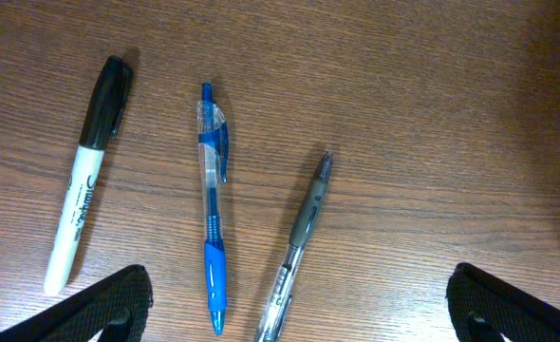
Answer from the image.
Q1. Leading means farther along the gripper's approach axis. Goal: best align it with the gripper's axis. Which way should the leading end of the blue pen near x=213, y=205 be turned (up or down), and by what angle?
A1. Turn it down by 66°.

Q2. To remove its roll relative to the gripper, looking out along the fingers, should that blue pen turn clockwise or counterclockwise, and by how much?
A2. Turn it clockwise by 1°.

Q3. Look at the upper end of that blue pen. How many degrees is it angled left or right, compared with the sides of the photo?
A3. Left by 1°.

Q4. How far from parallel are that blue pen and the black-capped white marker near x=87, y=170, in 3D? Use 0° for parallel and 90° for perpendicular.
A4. 19°.

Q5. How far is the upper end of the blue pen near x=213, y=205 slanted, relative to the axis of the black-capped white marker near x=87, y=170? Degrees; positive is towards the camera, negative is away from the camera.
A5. -6

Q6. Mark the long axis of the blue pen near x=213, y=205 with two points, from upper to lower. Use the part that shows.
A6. x=211, y=82 and x=216, y=336

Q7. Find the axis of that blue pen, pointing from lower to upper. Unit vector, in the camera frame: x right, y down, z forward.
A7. x=-0.01, y=-1.00, z=-0.04

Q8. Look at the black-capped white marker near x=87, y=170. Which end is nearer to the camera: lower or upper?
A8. Upper.

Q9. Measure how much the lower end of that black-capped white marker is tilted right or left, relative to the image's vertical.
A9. Left by 17°.

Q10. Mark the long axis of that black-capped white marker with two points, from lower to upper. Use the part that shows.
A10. x=49, y=295 and x=120, y=58

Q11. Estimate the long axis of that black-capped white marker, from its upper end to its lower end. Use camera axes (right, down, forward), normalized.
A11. x=-0.32, y=0.94, z=0.08

